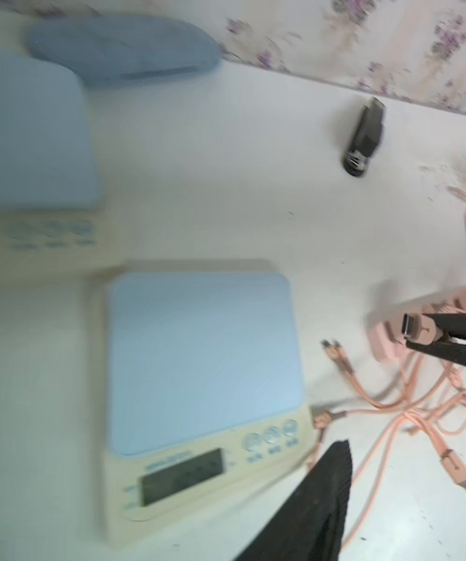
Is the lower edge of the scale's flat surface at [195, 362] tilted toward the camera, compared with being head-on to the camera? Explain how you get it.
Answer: Normal (right, down, forward): (0.18, -0.38, -0.91)
Result: yep
